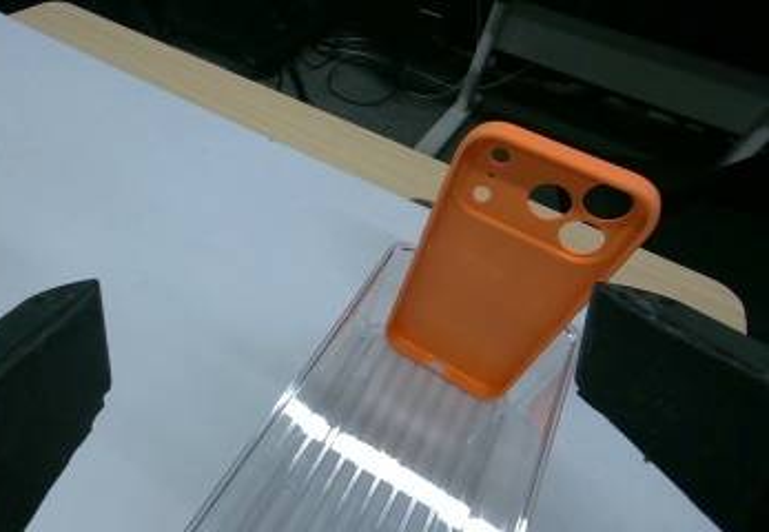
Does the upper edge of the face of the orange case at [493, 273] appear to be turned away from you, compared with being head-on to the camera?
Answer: No.
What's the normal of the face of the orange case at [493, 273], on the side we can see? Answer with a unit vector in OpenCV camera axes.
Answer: x=-0.42, y=0.57, z=-0.70
